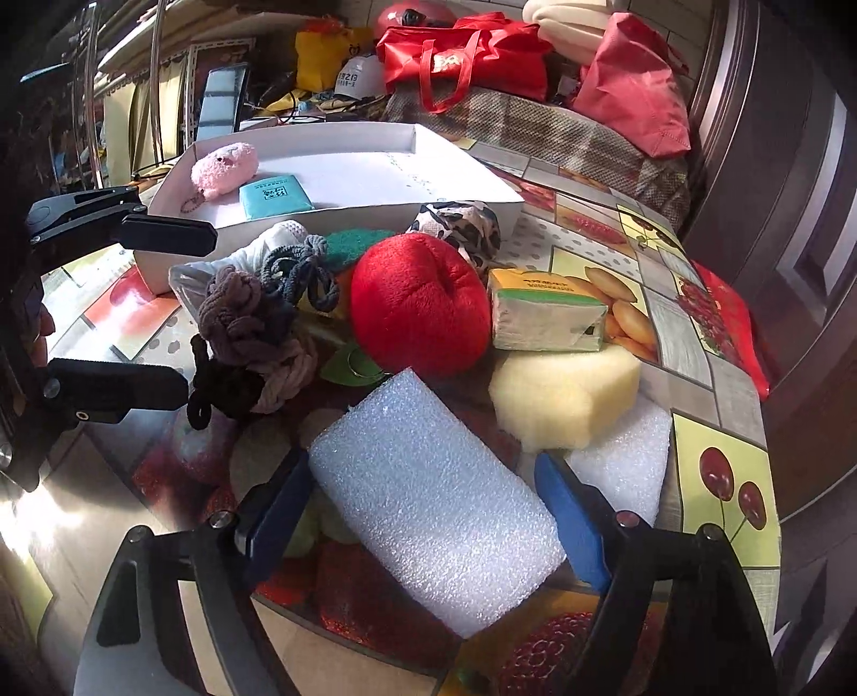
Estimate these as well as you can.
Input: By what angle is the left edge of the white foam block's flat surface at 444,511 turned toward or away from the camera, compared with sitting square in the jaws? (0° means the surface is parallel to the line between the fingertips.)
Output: away by 9°
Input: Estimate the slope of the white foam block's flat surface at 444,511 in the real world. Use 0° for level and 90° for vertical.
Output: 17°
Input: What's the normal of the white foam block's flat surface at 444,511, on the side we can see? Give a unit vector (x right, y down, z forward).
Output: [-0.13, -0.57, -0.81]
